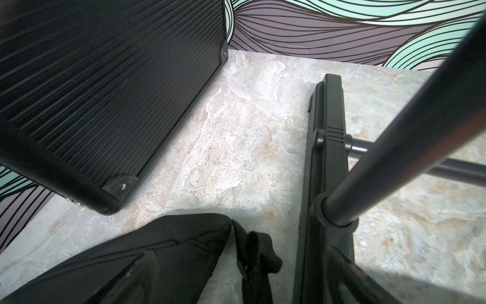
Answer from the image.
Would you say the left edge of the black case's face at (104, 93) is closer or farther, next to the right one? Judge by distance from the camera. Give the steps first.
Normal (right, down, forward): (0.94, 0.27, -0.19)
Result: closer
